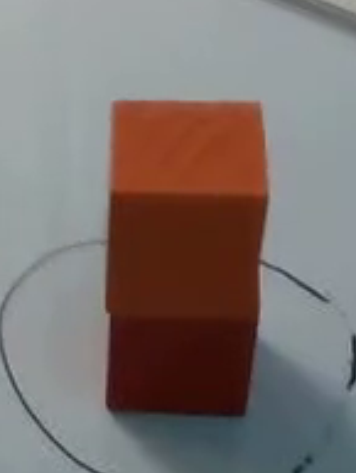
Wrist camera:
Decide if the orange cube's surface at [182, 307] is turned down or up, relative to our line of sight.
down

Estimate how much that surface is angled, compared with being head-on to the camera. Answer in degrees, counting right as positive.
0

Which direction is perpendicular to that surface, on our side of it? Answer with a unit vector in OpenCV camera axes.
x=0.00, y=0.64, z=-0.77

